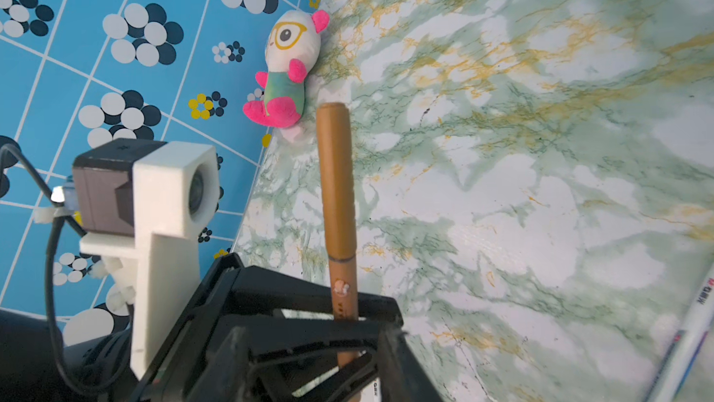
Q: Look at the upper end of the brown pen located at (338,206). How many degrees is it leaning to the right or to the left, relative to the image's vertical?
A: Left by 4°.
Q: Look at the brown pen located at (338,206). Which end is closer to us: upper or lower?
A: Upper.
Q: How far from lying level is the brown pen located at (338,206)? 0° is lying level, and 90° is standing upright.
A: 33°.
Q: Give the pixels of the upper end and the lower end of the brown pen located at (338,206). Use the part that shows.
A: (331,102) and (345,320)
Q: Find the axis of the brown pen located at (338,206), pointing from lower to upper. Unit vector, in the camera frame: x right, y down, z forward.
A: x=-0.03, y=-0.88, z=-0.48
